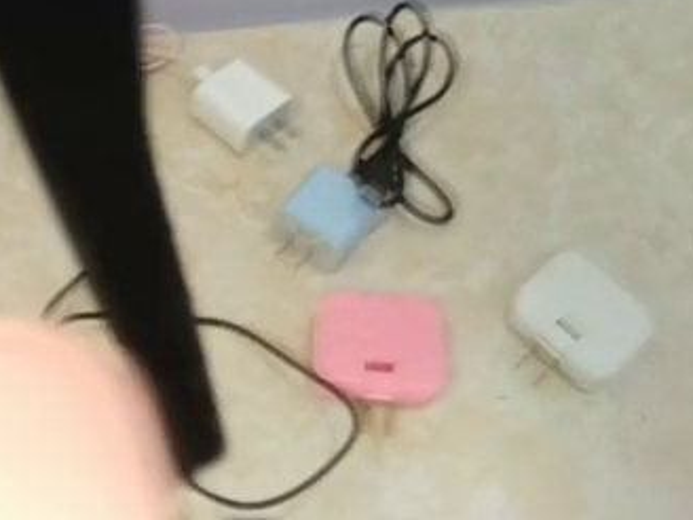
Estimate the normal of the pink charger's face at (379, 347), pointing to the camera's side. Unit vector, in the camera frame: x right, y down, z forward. [0.17, -0.55, -0.82]
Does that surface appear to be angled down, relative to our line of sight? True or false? false
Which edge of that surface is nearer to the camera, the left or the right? the left edge
